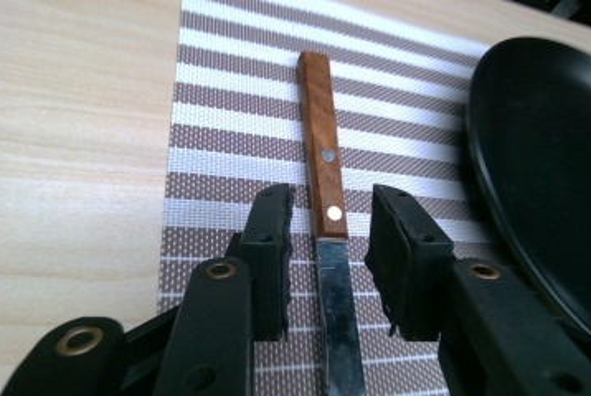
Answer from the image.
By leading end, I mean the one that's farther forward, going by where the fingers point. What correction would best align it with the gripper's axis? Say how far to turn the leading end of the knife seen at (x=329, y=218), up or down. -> Turn it 50 degrees down
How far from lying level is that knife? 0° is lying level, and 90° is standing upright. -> 1 degree
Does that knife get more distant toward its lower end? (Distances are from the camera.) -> No
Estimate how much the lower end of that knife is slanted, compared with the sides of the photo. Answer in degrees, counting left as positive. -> -6
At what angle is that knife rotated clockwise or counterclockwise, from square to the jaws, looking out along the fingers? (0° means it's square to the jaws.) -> 5 degrees counterclockwise
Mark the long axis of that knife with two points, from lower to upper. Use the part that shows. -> (x=347, y=394) and (x=311, y=52)
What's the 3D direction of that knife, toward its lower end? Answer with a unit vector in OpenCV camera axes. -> [0.06, 0.92, -0.38]
